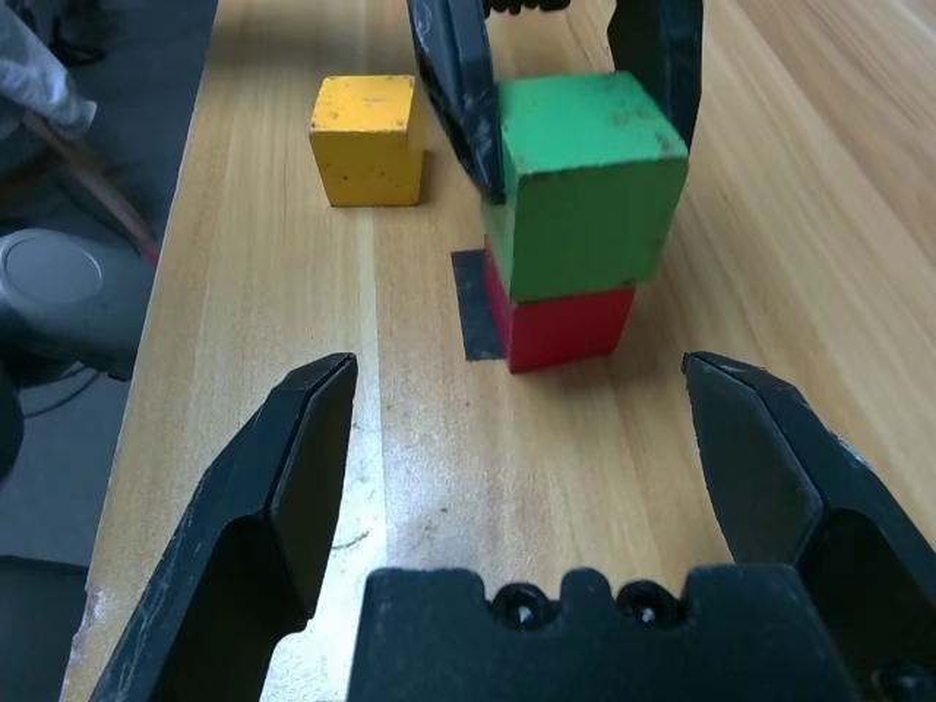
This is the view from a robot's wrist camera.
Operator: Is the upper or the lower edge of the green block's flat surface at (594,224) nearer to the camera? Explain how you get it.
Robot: Normal (right, down, forward): [0.12, 0.79, -0.60]
Result: upper
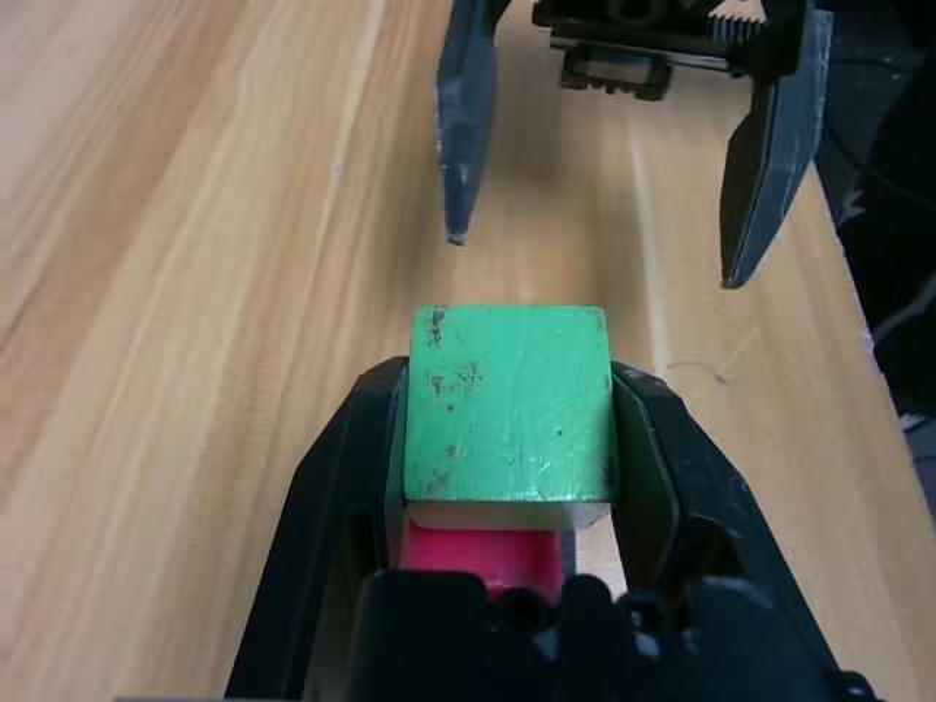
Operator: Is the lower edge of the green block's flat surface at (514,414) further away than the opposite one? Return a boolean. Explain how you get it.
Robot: Normal (right, down, forward): [-0.01, -0.42, -0.91]
Result: false
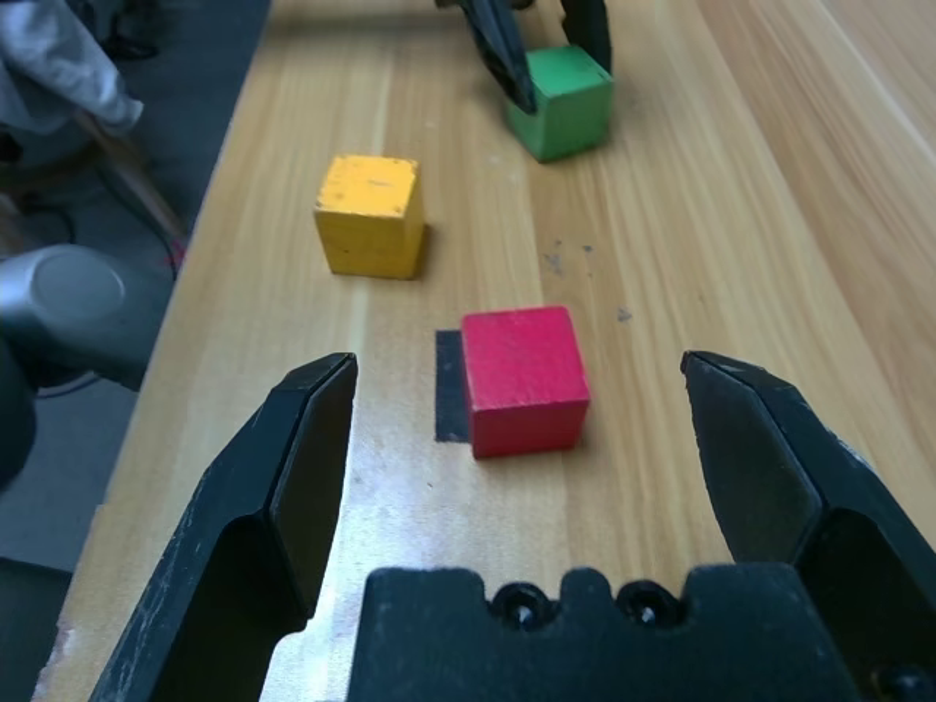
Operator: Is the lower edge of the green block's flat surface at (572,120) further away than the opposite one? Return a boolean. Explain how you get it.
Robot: Normal (right, down, forward): [0.40, 0.74, -0.54]
Result: true
